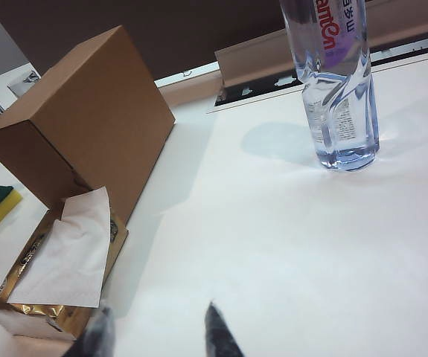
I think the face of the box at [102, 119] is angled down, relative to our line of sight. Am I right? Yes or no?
no
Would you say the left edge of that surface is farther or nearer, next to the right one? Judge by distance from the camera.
nearer
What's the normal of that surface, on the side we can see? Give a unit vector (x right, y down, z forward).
x=0.90, y=-0.13, z=-0.41
